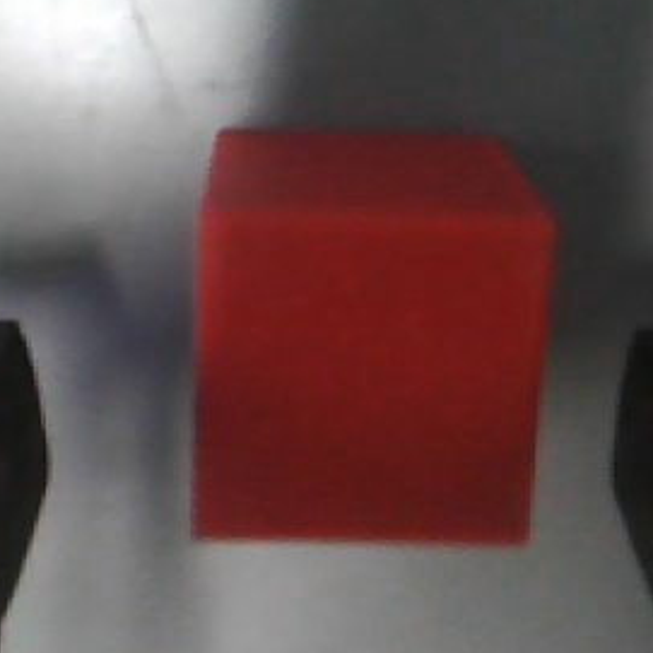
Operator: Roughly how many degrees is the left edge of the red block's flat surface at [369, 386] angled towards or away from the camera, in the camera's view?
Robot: Towards by 2 degrees
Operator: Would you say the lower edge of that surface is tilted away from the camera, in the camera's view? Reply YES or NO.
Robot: YES
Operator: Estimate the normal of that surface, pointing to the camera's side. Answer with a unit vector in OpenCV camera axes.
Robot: (0.00, 0.33, -0.94)
